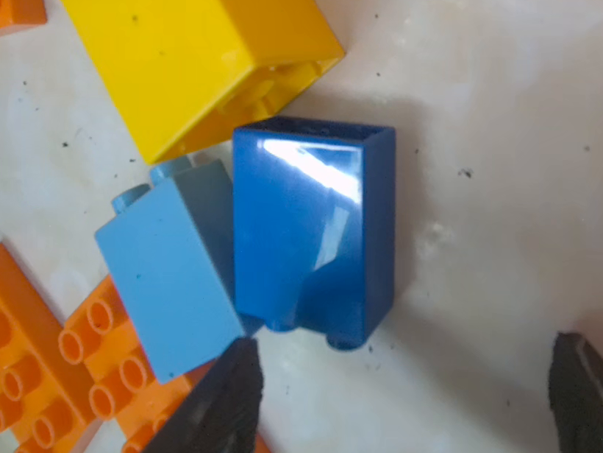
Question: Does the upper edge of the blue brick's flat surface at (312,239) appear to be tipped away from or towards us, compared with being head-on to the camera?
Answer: towards us

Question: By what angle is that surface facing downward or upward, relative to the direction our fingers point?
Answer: upward by 20 deg

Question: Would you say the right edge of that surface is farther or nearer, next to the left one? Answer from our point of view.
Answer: nearer

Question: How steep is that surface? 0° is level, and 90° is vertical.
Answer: 1 deg

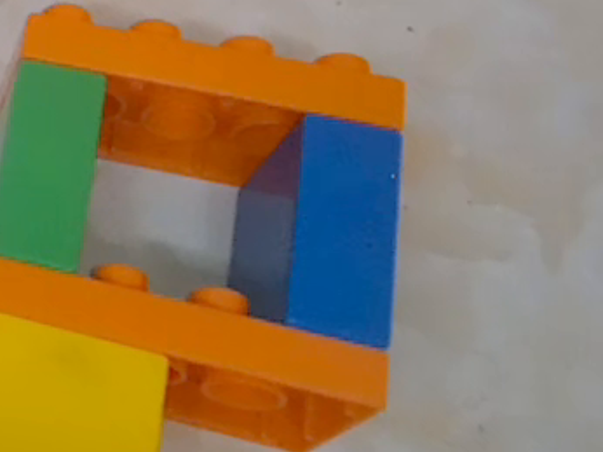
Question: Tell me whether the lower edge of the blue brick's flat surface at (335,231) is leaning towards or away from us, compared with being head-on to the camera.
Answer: towards us

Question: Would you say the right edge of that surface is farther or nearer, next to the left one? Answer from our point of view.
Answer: farther

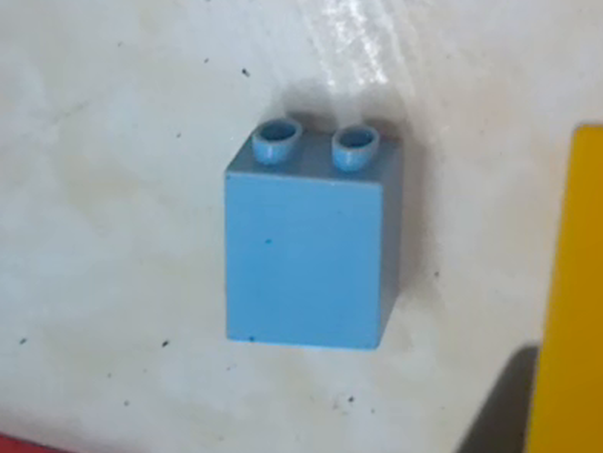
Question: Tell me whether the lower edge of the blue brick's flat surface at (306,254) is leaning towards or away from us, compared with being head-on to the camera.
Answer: away from us

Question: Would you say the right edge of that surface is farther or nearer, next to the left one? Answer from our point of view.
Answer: nearer

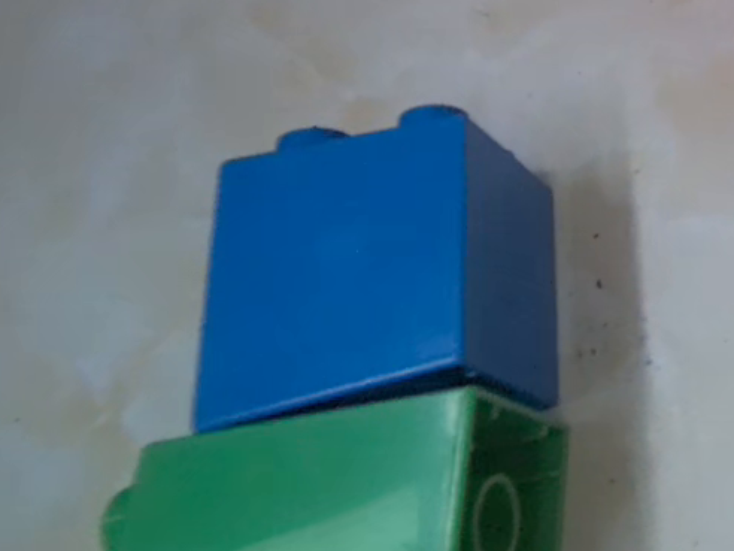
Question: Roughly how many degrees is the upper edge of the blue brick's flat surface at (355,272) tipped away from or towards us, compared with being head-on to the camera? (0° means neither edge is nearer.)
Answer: away from us by 23 deg

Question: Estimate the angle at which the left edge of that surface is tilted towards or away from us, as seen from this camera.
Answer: away from us by 32 deg

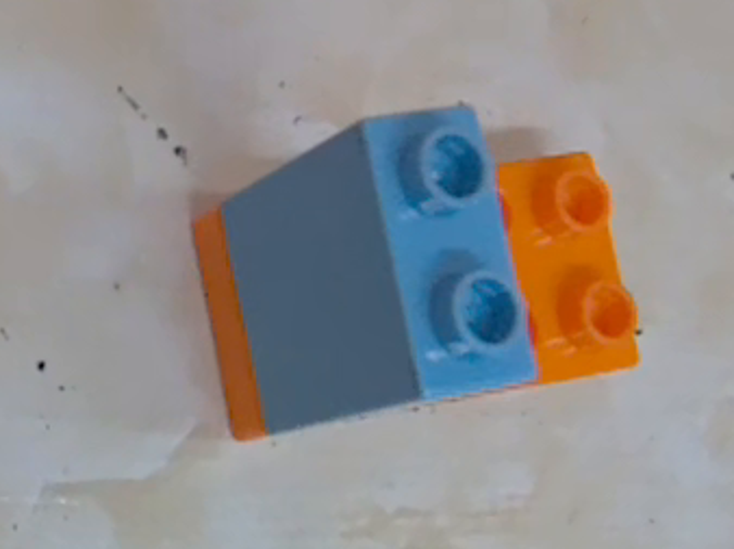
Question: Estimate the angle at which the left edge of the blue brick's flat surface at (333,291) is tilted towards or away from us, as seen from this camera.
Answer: away from us by 58 deg

